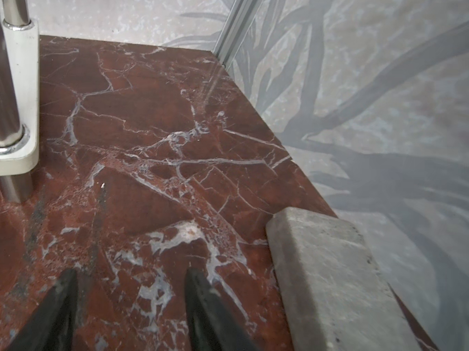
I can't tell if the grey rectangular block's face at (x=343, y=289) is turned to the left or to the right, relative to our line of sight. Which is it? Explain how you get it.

Normal (right, down, forward): [0.45, -0.60, -0.67]
Result: right

